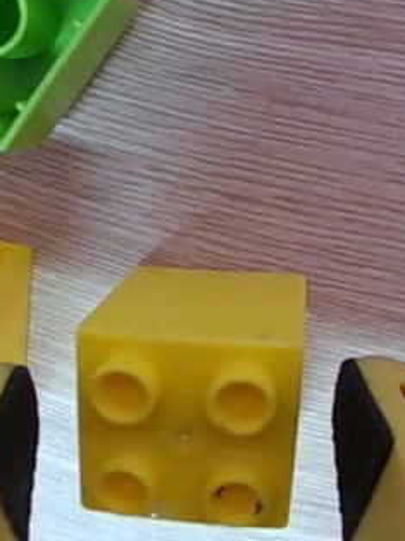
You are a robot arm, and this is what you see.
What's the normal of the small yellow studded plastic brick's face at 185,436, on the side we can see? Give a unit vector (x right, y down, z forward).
[-0.11, 0.23, -0.97]

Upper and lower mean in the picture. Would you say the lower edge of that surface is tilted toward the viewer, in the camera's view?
no

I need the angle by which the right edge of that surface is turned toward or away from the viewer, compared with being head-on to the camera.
9° toward the viewer

